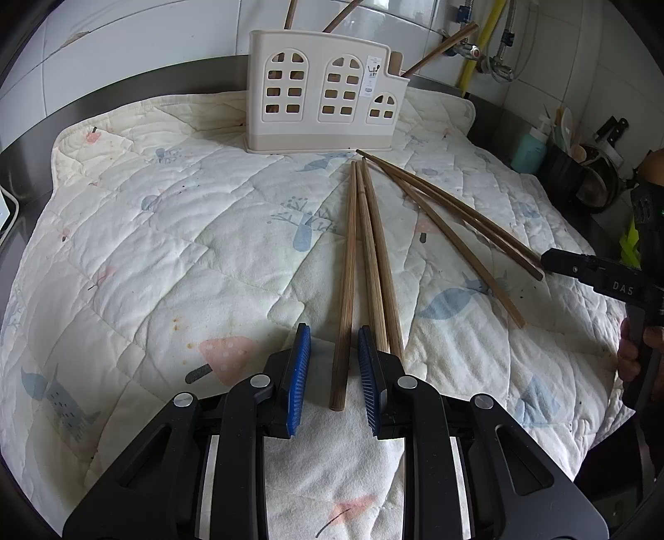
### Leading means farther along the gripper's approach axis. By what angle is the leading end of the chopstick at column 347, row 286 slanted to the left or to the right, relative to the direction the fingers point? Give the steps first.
Ends: upper column 354, row 161; lower column 338, row 411
Axis, lower to upper (right, down, forward): (0.09, -0.74, 0.66)
Fingers: (0.00, -0.27, 0.96)
Result: Right by 6 degrees

